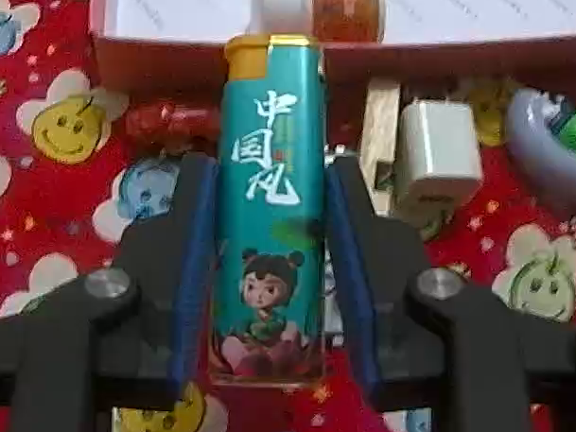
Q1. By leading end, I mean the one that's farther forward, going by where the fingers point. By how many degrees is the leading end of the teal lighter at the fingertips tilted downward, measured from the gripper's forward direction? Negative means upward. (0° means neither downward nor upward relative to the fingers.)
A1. -44

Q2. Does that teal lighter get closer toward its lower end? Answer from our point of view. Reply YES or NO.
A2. YES

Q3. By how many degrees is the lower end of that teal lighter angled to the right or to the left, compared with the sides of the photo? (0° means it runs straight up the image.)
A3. 2° left.

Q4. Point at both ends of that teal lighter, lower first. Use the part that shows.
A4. <263, 383> and <273, 34>

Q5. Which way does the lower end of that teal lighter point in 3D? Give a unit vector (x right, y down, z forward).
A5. [-0.02, 0.98, -0.21]

